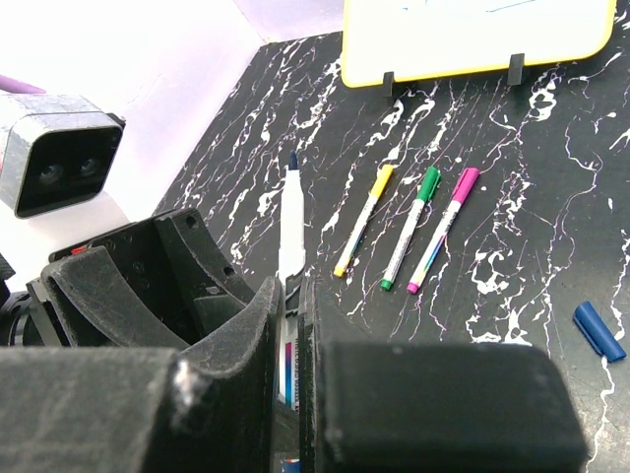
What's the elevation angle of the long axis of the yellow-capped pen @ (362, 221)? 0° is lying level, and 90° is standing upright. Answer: 1 degree
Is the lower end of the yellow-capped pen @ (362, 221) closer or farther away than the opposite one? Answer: closer
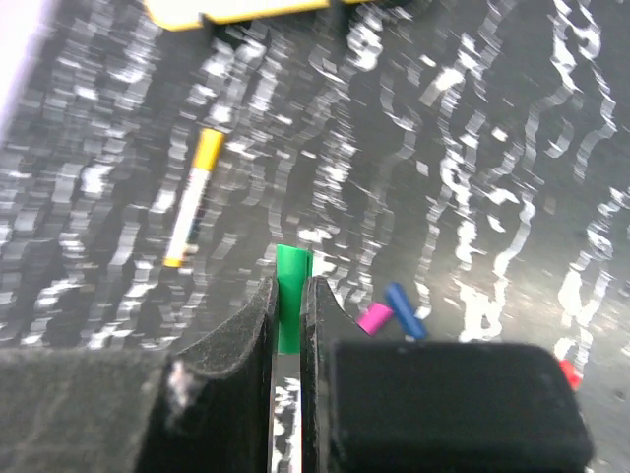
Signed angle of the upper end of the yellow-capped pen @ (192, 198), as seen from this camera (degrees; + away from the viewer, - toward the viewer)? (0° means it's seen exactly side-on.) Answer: 7
